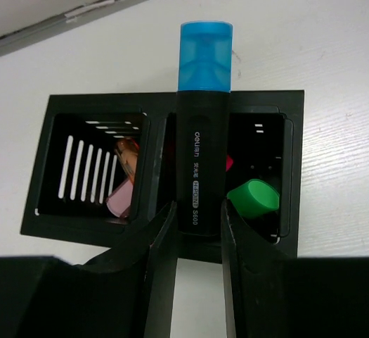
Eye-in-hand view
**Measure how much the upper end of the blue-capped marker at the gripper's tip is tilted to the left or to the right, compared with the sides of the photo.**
To the right by 1 degree

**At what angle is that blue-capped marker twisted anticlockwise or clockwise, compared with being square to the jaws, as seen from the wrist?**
Clockwise by 3 degrees

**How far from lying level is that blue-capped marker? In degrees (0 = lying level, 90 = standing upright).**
18 degrees

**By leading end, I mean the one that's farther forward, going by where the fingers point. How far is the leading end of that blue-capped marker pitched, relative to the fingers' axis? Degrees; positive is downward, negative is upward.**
-47

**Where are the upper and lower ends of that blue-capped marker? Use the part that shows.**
(206, 21) and (202, 235)

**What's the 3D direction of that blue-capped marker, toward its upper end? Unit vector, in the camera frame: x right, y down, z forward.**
(0.01, -0.99, -0.11)

